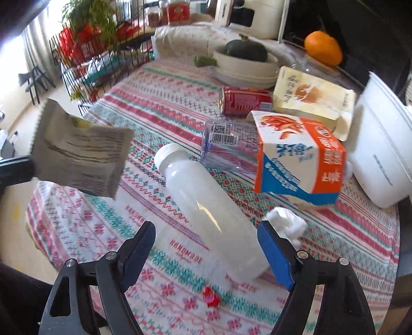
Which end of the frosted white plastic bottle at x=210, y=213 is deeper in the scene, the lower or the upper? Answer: Upper
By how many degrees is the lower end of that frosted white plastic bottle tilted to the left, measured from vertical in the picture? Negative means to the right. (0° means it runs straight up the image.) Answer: -35
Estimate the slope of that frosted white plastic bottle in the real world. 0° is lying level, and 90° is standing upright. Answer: 1 degree
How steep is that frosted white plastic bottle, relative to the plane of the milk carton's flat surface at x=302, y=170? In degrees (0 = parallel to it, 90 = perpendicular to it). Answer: 33 degrees
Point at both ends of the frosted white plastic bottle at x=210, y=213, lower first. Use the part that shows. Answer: x=257, y=278 and x=165, y=145
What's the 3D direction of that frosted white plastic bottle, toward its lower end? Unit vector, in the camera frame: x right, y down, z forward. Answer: x=0.54, y=0.71, z=-0.44
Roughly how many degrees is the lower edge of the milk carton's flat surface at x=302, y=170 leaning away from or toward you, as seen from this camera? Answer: 15 degrees away
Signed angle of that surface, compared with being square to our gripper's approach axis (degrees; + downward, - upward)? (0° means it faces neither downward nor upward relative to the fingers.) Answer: 1
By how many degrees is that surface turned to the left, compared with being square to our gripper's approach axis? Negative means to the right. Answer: 3
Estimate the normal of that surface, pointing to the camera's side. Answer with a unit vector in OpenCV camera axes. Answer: x=-0.05, y=0.19, z=-0.98
